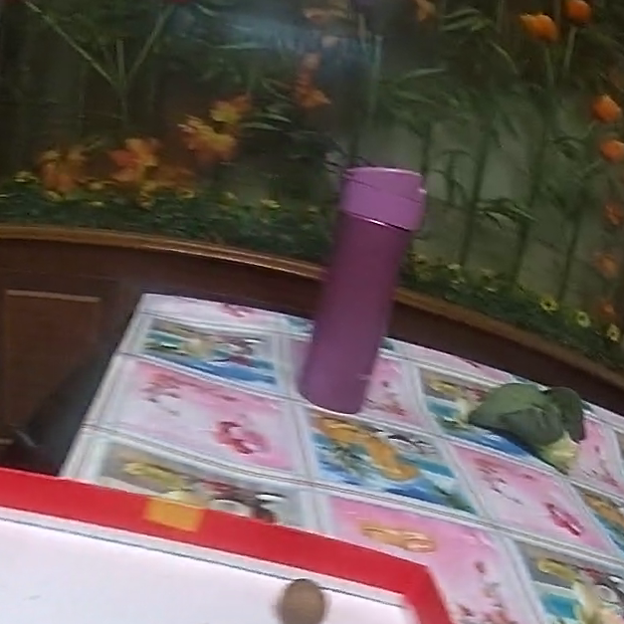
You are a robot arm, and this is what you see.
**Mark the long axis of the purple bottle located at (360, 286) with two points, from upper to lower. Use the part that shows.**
(390, 163) and (325, 410)

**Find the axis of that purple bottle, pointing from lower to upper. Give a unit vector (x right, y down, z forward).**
[0.25, -0.94, -0.22]

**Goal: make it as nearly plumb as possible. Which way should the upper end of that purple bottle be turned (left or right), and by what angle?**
Turn it 2° right

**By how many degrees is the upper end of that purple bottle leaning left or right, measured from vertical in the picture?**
15° right

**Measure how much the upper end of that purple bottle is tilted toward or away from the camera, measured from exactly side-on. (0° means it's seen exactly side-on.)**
9° toward

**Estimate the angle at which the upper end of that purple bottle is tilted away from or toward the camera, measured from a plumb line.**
1° toward

